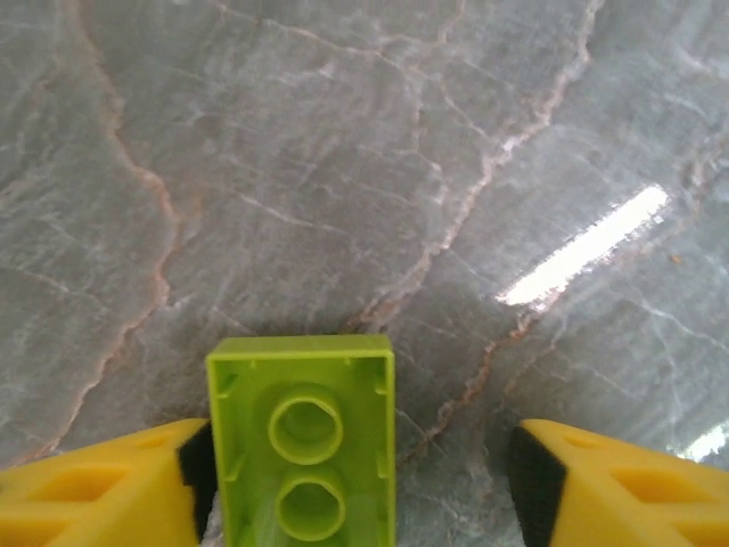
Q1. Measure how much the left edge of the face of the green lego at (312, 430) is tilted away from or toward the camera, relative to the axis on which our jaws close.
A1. 1 deg toward

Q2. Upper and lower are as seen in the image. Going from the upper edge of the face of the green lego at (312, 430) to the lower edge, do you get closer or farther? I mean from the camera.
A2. farther

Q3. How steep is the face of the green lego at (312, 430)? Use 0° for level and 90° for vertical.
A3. 2 deg

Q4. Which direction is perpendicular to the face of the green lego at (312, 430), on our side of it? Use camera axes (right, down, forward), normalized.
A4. [0.01, 0.20, -0.98]

